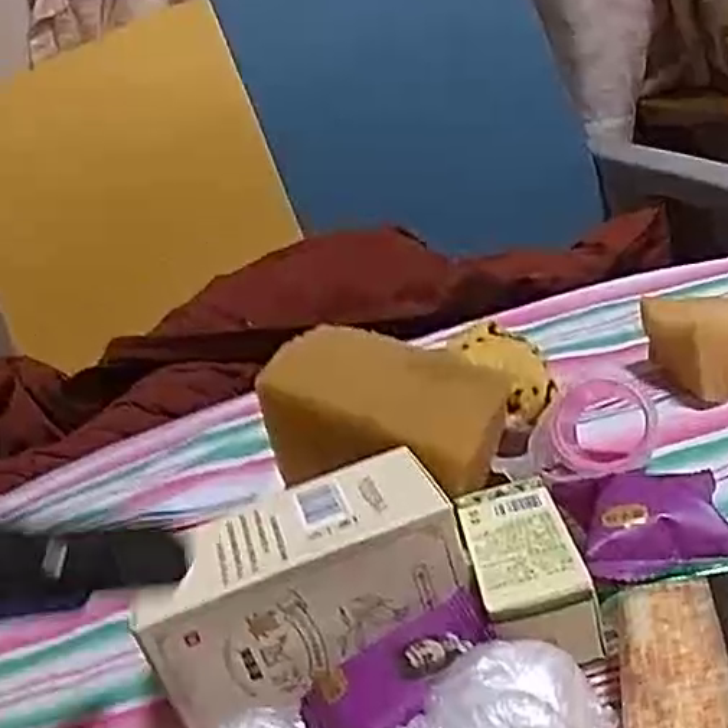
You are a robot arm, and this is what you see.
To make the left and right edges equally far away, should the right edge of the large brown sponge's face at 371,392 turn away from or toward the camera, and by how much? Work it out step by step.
Normal (right, down, forward): [0.03, -0.78, -0.62]
Result: turn it 3° toward the camera
